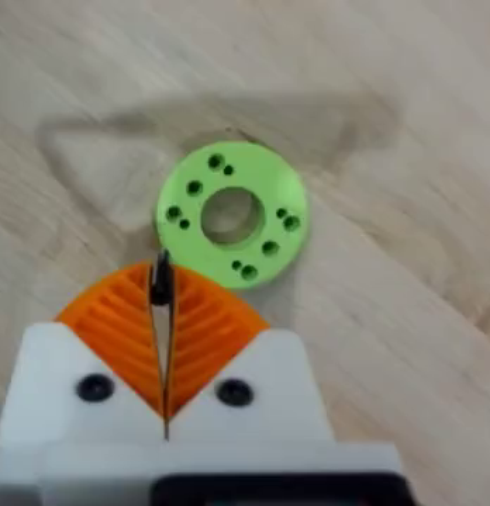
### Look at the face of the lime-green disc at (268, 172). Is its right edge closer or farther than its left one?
Farther.

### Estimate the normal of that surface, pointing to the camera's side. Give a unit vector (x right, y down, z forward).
x=0.17, y=0.24, z=-0.96

